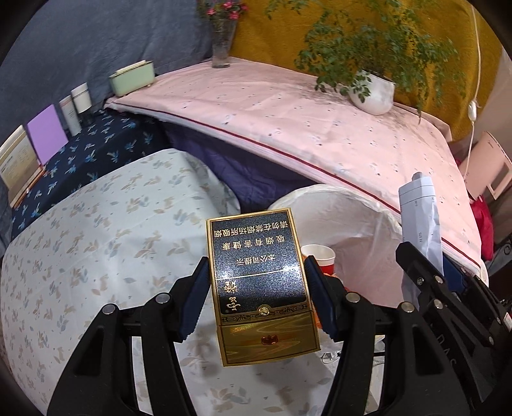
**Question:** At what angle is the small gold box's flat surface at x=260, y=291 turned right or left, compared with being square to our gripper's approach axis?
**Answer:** 2° left

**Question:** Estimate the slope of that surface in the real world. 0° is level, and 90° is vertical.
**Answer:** 9°

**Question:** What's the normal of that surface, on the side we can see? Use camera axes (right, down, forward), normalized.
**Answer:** (-0.02, -0.46, -0.89)

